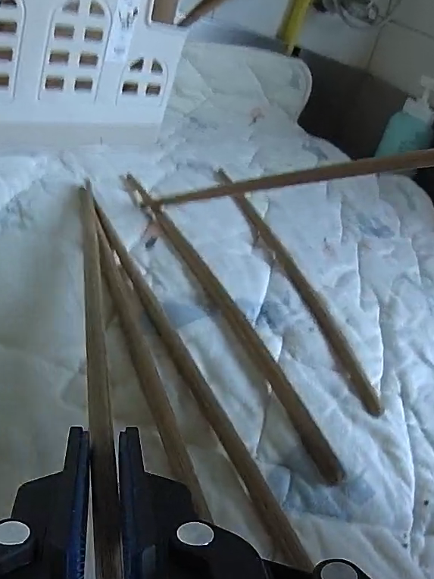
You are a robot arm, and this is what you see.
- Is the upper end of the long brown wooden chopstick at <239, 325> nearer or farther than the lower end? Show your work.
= Ends: upper <128, 176>; lower <341, 480>
Axis, lower to upper (right, down, forward): [-0.46, -0.63, 0.62]
Result: farther
